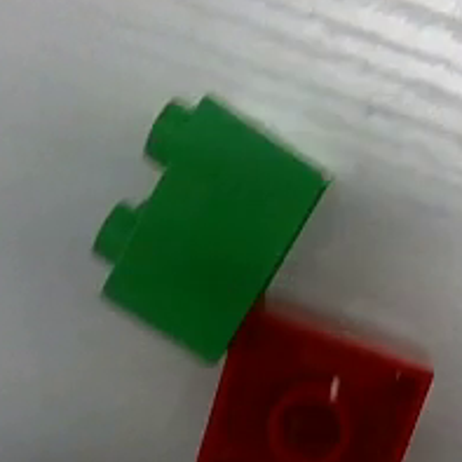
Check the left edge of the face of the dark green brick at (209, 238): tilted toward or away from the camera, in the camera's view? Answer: Away.
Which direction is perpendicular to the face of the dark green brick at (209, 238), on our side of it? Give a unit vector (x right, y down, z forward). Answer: x=-0.17, y=0.02, z=-0.99
